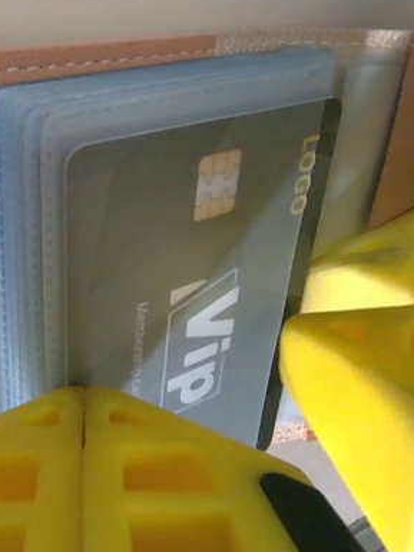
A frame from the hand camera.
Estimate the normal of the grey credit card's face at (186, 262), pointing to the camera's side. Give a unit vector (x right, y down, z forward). (0.65, 0.44, -0.62)
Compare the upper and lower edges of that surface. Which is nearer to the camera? upper
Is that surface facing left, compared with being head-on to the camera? nope
